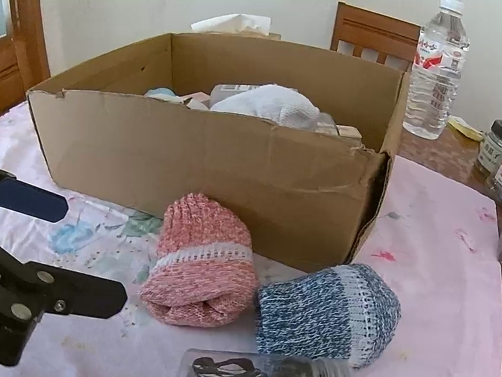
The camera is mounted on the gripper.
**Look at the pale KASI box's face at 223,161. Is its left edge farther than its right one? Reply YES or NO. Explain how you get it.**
Normal (right, down, forward): [-0.43, 0.54, -0.72]
Result: YES

